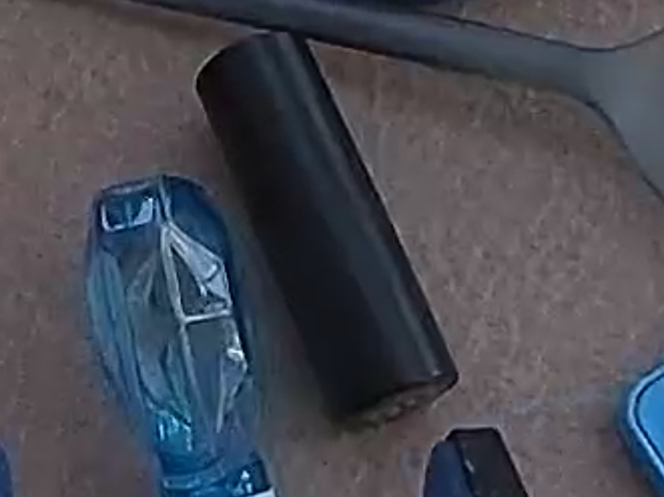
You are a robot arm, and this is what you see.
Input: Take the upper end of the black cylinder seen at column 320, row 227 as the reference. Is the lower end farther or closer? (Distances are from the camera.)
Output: closer
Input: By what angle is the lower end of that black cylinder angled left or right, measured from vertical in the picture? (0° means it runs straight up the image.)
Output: 22° right
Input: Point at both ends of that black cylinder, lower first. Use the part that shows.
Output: column 395, row 417 and column 244, row 38
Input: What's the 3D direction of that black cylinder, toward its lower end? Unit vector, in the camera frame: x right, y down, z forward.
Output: x=0.36, y=0.89, z=-0.27
